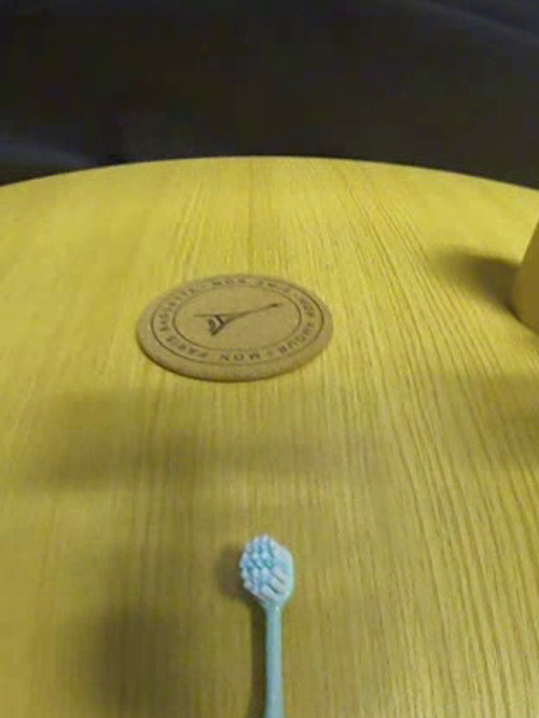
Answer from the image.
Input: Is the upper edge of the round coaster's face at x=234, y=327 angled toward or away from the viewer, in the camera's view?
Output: away from the viewer
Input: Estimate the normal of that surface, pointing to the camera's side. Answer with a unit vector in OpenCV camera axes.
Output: [0.04, -0.77, -0.64]
